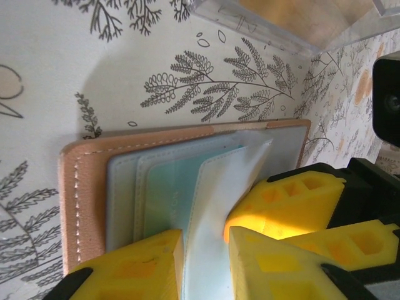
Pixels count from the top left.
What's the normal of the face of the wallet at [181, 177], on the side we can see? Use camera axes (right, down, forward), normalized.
(0.72, 0.26, -0.65)
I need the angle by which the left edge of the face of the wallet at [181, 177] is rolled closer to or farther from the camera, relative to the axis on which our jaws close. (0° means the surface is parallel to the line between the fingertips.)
Closer by 47°
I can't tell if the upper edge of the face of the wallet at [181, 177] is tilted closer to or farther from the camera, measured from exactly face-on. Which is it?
Closer
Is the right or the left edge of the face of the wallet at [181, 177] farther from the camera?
Right
